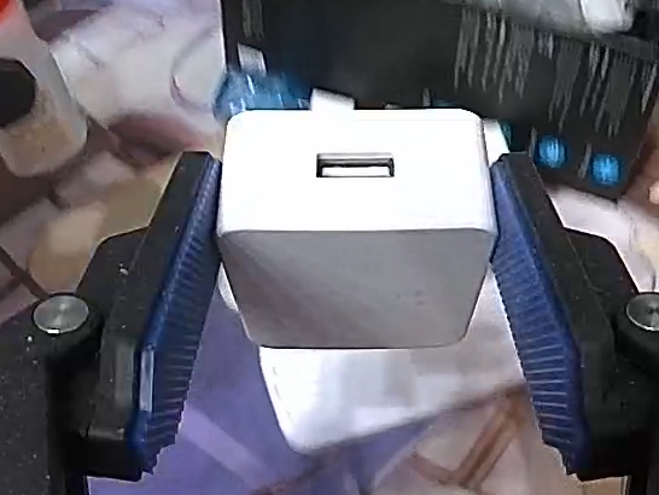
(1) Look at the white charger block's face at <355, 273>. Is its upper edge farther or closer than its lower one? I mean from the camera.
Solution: closer
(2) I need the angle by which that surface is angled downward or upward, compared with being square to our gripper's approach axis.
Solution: 23° downward
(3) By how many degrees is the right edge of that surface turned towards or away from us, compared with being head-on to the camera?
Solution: 1° towards us
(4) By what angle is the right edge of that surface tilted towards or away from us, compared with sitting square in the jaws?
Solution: 0°
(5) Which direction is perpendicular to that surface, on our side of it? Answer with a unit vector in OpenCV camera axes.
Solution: [-0.03, 0.84, -0.54]
